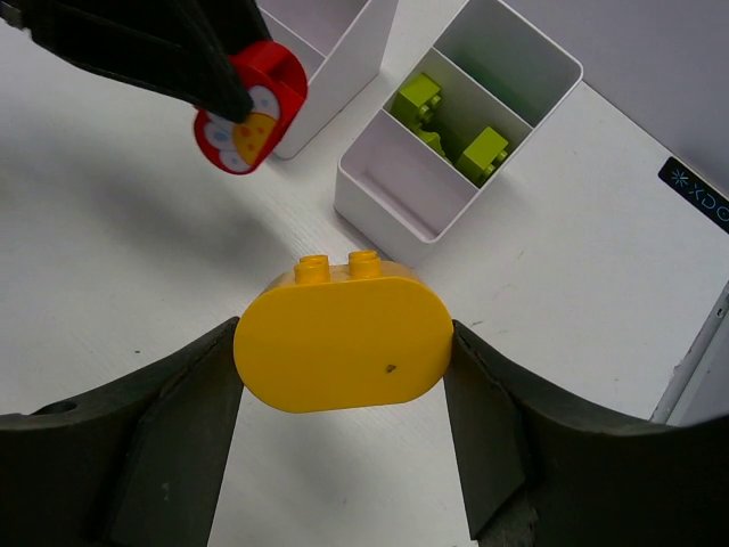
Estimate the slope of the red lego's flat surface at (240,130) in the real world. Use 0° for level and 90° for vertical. 64°
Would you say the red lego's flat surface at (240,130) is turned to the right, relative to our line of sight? Nope
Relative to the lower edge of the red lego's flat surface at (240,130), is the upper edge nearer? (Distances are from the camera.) Yep
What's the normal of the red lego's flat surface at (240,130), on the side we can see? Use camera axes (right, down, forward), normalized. (-0.24, 0.67, -0.70)
